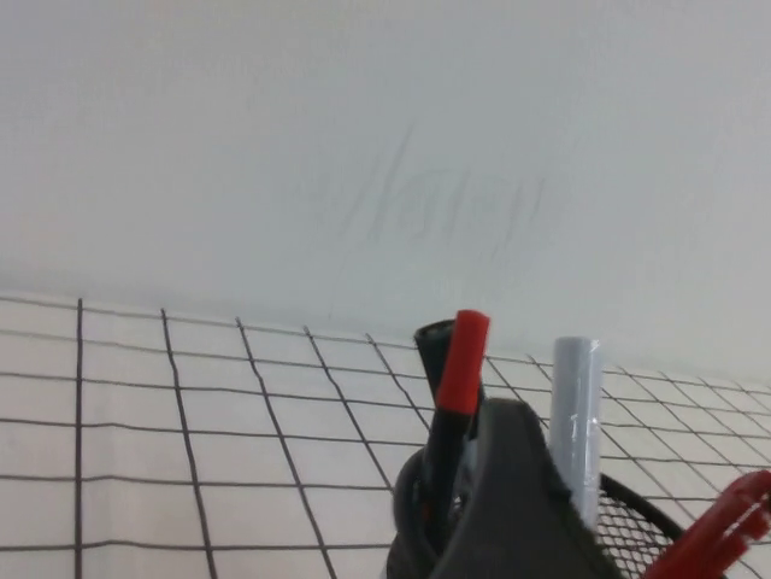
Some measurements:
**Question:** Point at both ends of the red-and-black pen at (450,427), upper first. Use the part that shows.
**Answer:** (473,310) and (426,550)

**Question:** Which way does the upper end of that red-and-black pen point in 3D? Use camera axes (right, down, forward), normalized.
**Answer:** (0.20, -0.98, 0.06)

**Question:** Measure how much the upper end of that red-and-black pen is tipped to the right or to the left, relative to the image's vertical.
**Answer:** 11 degrees to the right

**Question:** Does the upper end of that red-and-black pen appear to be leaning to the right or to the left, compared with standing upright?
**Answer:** To the left

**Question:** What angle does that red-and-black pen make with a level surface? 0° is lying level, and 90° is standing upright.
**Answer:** 67 degrees

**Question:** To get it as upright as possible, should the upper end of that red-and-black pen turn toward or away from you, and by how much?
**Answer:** Turn it 21 degrees toward me

